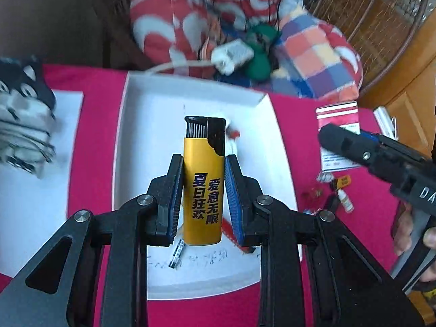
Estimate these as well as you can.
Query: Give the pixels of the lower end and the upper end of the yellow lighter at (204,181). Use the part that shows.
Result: (201,246) and (206,116)
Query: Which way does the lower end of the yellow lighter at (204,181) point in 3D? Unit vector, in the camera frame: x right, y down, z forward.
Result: [-0.04, 0.99, 0.13]
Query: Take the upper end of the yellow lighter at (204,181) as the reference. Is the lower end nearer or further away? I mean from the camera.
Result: Further away
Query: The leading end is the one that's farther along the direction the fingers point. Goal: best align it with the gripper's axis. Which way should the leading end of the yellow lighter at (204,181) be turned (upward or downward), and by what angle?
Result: Turn it down by 68°
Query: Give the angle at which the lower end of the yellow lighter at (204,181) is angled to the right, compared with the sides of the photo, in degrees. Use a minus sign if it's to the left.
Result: -2
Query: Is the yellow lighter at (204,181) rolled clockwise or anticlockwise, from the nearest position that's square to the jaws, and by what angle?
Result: Clockwise by 2°
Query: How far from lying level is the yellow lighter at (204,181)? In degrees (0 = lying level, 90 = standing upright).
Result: 26°
